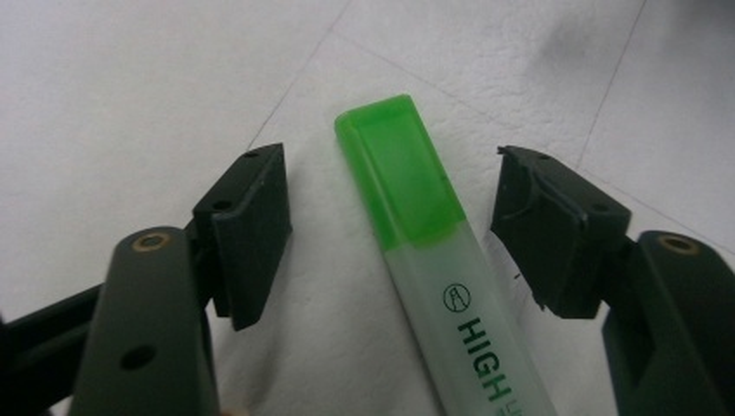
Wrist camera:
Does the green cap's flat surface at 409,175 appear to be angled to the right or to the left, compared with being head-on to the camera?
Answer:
to the right
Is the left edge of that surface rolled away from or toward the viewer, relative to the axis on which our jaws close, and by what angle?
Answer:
toward the viewer by 7 degrees
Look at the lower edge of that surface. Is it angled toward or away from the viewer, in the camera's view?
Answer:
toward the viewer
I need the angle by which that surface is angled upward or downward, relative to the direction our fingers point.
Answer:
upward by 31 degrees
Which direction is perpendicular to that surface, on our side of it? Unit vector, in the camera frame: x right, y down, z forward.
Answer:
(0.12, -0.23, -0.97)
